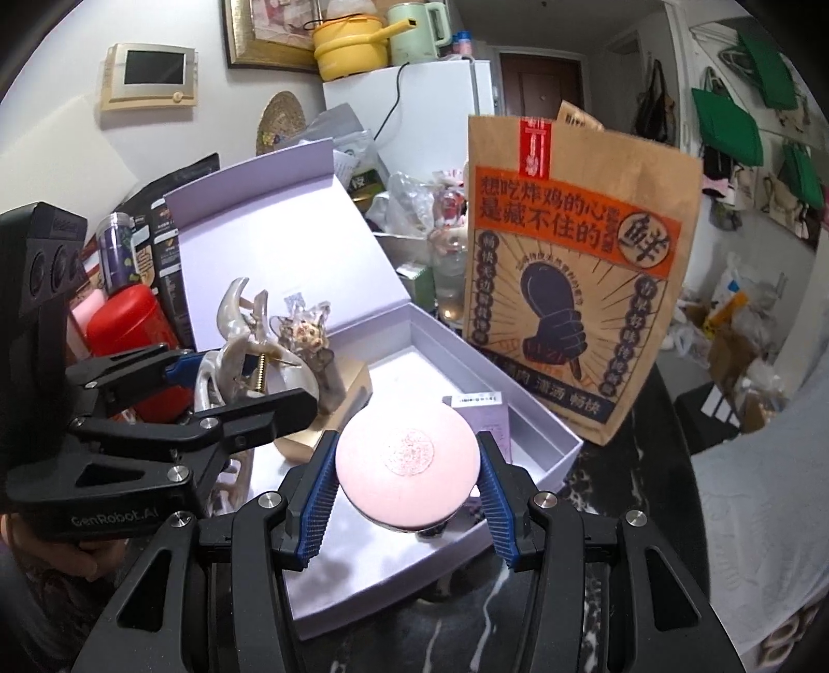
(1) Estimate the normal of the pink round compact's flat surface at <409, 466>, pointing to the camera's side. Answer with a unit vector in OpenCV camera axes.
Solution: x=0.01, y=-0.68, z=-0.73
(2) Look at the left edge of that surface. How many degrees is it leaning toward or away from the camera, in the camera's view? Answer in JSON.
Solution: {"direction": "none", "degrees": 0}
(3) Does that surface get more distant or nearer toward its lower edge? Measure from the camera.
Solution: Nearer.
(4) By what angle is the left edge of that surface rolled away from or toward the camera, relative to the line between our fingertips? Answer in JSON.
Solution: {"direction": "none", "degrees": 0}
